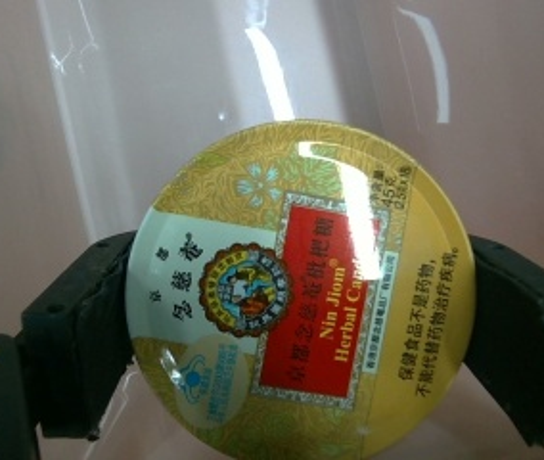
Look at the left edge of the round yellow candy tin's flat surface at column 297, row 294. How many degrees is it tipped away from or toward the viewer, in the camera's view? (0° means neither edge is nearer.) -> toward by 5°
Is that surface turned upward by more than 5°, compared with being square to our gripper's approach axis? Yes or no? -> yes
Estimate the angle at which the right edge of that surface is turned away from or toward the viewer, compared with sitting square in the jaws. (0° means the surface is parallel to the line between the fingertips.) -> toward by 1°
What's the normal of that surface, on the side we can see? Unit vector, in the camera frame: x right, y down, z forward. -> x=0.03, y=0.05, z=-1.00
